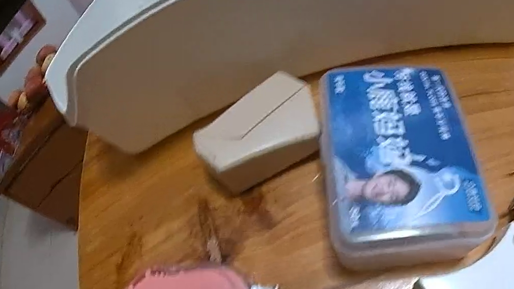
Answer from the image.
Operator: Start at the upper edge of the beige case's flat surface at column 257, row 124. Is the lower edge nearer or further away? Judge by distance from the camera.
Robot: nearer
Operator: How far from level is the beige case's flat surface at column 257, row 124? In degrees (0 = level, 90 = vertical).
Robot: 7 degrees
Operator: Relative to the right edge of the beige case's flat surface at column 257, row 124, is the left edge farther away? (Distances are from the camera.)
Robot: yes
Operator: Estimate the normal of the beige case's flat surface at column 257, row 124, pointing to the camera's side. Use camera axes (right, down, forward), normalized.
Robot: x=-0.22, y=-0.55, z=-0.80
